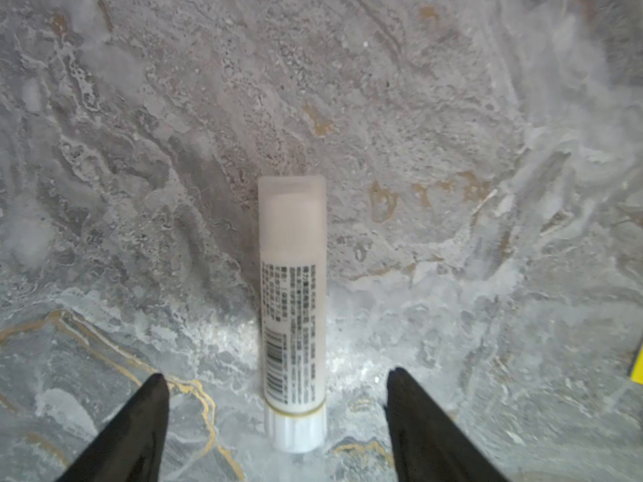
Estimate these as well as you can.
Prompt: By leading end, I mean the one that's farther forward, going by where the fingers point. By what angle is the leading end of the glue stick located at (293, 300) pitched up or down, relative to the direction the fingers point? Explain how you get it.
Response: Ends: upper (292, 175); lower (295, 453)
Axis, lower to upper (right, down, forward): x=0.00, y=-0.98, z=-0.22
Fingers: x=-0.13, y=-0.54, z=0.83
Result: up by 70°

